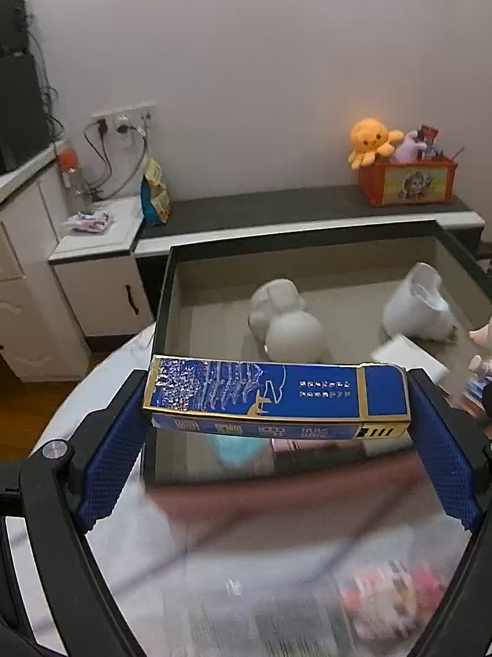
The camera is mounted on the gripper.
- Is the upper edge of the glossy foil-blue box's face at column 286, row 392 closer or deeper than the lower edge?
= Deeper
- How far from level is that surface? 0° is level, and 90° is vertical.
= 11 degrees
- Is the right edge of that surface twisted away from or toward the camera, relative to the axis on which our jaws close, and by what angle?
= 1 degree toward the camera
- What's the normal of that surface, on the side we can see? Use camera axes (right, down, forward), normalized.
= [-0.06, -0.58, -0.81]
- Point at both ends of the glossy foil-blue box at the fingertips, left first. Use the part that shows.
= column 144, row 394 and column 410, row 399
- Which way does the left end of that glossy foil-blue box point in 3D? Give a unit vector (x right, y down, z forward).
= [-0.99, -0.02, 0.10]
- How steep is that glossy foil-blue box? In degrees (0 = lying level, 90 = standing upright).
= 2 degrees
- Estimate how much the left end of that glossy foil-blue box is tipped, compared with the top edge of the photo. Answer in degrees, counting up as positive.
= 1
